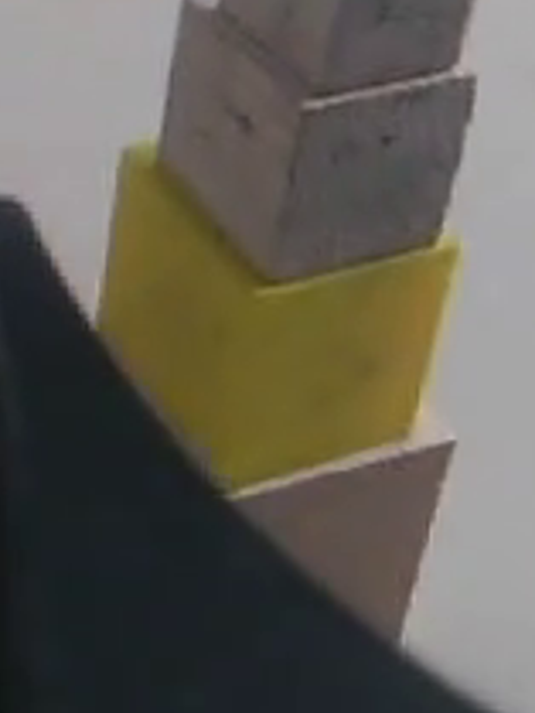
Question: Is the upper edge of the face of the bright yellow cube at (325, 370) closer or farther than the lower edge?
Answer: Closer

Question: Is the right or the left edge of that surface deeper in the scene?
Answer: Right

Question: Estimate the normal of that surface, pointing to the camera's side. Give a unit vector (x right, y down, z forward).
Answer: [0.44, 0.66, -0.61]

